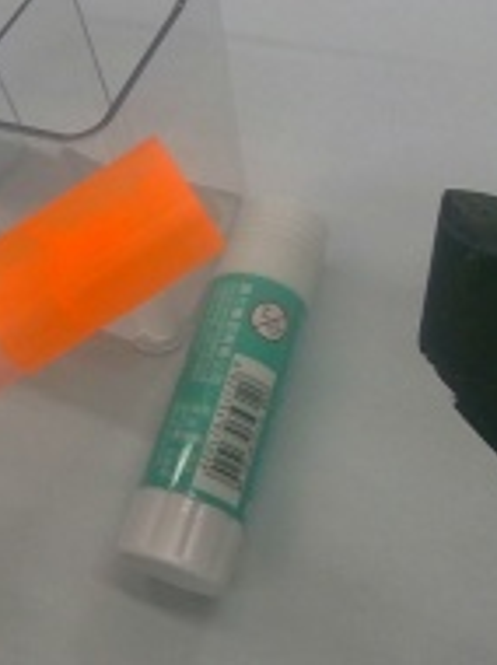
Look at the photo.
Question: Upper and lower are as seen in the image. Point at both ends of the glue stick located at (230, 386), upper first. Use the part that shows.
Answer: (291, 203) and (165, 580)

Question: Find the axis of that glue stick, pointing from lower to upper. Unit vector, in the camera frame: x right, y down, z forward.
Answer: [0.29, -0.85, 0.45]

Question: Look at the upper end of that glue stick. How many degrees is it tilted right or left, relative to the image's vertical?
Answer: 18° right.

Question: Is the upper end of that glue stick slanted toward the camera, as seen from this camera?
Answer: No.

